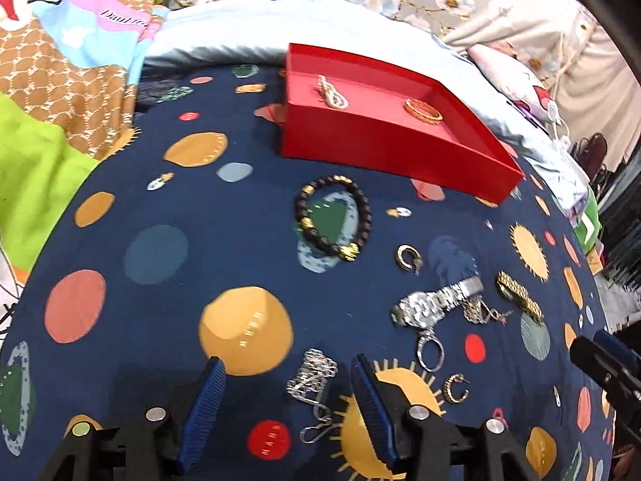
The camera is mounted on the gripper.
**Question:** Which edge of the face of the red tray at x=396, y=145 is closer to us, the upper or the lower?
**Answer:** the upper edge

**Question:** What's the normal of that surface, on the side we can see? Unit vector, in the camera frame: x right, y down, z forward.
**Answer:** (0.06, 0.81, -0.58)

